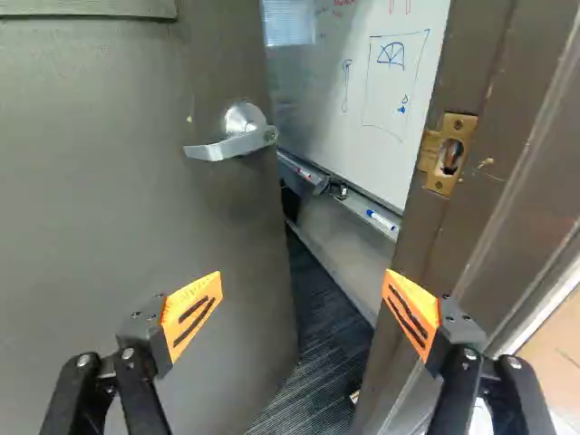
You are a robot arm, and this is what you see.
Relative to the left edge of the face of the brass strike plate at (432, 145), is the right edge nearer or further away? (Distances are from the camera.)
Nearer
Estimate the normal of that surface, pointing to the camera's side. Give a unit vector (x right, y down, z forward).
x=-0.93, y=0.23, z=-0.28
